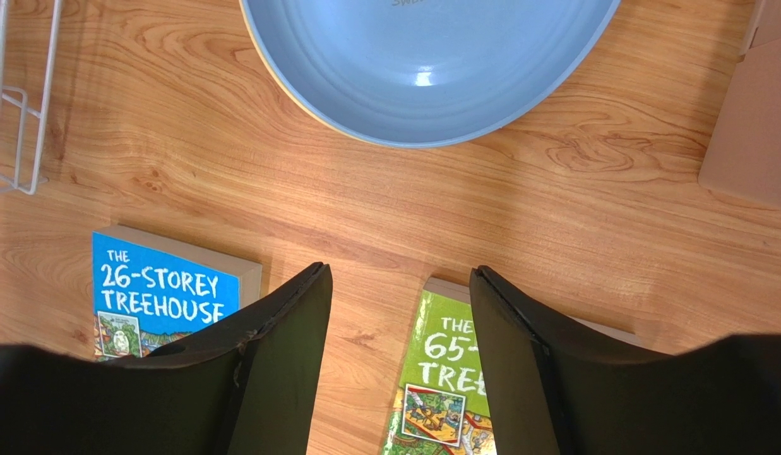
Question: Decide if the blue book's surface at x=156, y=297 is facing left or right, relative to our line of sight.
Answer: Left

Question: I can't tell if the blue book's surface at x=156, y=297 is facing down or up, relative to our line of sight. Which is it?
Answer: Down

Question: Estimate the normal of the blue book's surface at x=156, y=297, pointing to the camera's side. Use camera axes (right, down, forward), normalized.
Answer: x=-0.27, y=0.21, z=-0.94

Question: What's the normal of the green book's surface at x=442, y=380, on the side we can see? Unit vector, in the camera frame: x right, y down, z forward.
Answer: x=-0.28, y=0.22, z=-0.94

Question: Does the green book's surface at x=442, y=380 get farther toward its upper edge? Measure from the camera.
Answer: No

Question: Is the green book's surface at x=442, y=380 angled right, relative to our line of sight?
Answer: No

